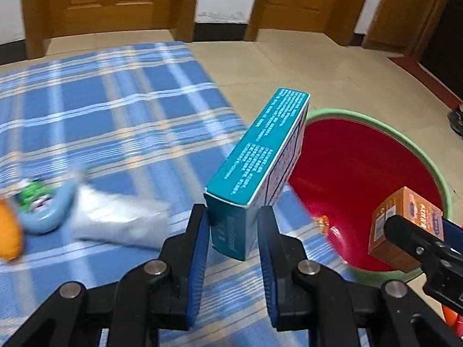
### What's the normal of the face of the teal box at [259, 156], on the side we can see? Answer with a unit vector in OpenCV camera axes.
(-0.05, -0.70, -0.71)

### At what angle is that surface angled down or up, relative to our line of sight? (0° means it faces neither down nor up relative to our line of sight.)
48° up

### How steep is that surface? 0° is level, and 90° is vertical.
14°

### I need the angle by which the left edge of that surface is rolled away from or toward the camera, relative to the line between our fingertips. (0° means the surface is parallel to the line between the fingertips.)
3° away

